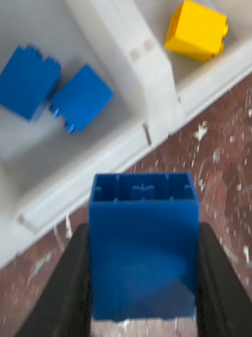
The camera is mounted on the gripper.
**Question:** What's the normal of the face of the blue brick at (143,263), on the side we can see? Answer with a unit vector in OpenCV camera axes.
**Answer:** (0.00, 0.41, -0.91)

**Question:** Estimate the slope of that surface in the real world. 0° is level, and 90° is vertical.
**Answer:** 21°.

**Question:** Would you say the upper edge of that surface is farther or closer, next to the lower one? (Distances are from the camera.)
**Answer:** Closer.

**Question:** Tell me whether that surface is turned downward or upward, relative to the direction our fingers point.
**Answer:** Upward.

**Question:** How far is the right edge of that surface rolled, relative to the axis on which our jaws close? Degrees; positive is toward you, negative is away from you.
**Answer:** -3

